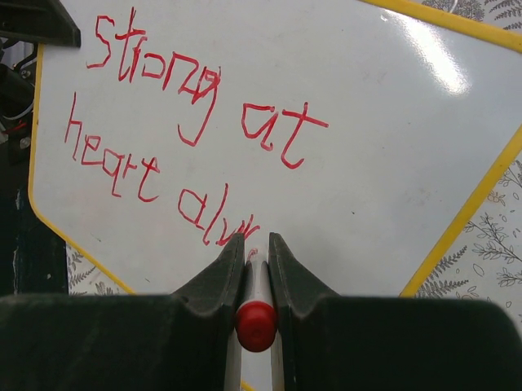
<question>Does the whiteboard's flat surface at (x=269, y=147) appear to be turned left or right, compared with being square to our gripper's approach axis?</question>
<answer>left</answer>
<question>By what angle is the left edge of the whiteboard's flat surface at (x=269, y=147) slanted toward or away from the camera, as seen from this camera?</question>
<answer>away by 24°</answer>
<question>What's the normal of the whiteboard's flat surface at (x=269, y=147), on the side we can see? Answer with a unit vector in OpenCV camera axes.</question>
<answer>[-0.43, 0.19, -0.88]</answer>
